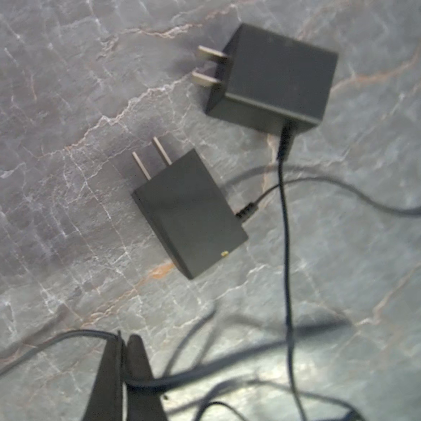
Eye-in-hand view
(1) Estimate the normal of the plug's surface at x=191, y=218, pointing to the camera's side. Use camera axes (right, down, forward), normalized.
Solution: (0.36, 0.01, -0.93)
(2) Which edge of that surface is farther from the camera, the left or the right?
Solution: Right
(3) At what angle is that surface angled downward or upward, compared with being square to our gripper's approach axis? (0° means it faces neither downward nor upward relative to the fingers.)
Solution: Up by 25 degrees
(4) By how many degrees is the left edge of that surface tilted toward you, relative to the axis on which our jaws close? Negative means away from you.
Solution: 0
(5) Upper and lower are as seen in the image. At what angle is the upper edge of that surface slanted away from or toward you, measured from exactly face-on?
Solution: Toward by 3 degrees
